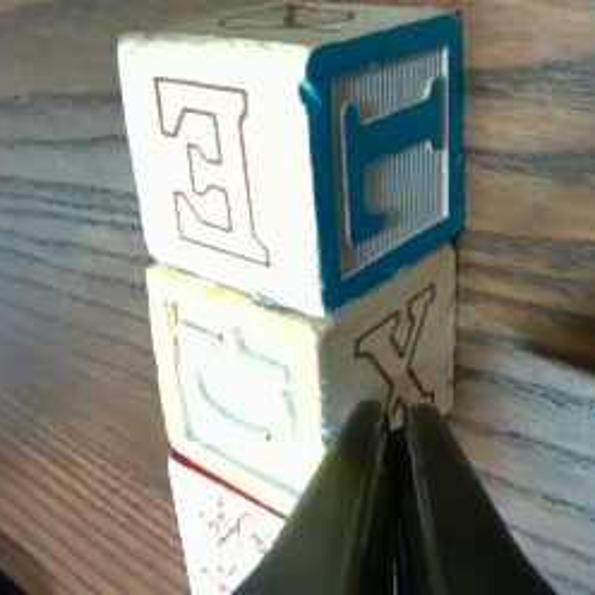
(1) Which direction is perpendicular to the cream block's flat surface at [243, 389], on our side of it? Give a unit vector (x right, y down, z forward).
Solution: [-0.61, 0.41, -0.68]
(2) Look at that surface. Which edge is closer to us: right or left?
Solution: the right edge
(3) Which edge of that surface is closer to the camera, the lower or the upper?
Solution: the upper edge
